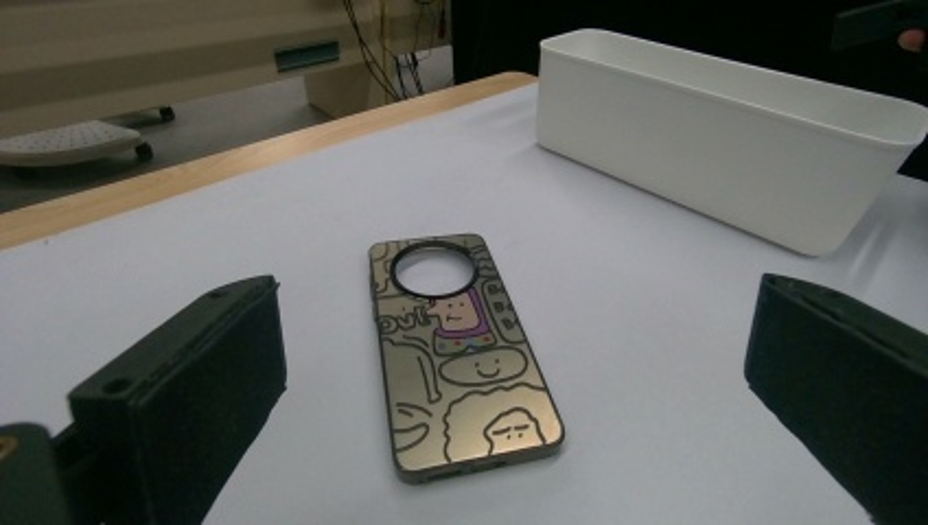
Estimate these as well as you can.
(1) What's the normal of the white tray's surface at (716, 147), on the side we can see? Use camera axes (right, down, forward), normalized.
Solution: (-0.69, 0.49, -0.54)
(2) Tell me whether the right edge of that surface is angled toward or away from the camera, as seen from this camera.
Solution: Toward the camera.
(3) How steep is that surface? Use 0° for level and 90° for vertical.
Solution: 86°.
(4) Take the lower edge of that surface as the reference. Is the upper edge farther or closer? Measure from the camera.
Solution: Closer.
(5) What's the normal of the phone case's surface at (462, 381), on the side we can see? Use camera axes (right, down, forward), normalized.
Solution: (0.03, -0.77, -0.63)
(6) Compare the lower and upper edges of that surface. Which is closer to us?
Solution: The lower edge.
